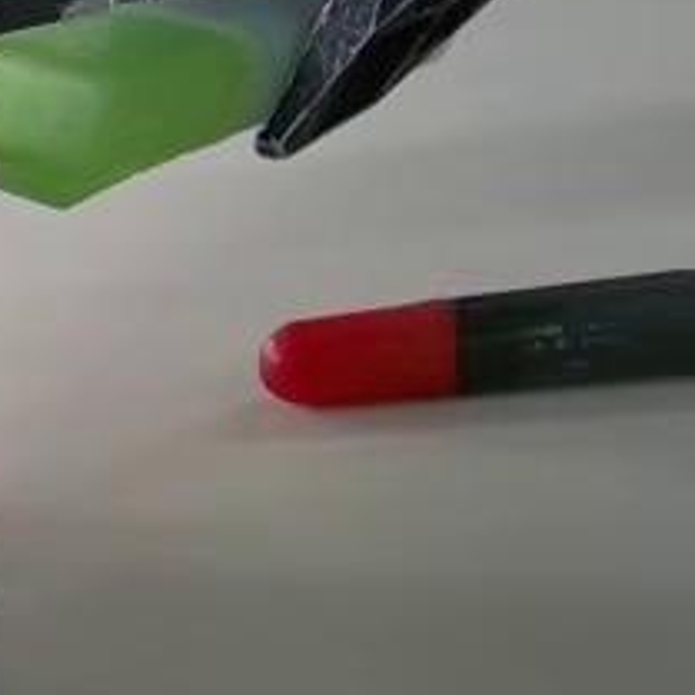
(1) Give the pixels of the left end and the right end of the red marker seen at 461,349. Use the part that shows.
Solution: 261,370 and 694,323
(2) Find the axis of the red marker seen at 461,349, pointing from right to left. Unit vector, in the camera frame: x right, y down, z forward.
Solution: (-1.00, 0.07, -0.05)
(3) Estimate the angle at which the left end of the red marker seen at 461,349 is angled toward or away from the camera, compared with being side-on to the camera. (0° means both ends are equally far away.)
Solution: Toward by 7°
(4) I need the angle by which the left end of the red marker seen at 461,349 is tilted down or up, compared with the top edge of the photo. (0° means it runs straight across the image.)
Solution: Down by 6°
